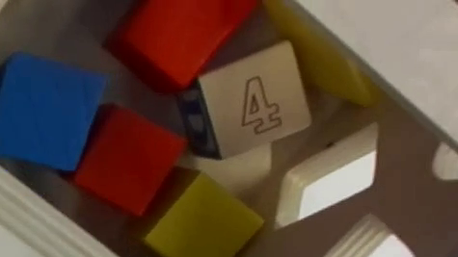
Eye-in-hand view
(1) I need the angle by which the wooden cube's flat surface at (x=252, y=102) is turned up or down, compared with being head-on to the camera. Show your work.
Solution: Normal (right, down, forward): (0.31, 0.04, -0.95)
Result: down by 1°
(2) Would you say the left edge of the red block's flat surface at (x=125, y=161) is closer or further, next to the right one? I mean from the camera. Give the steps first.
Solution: Normal (right, down, forward): (0.35, 0.13, -0.93)
Result: closer
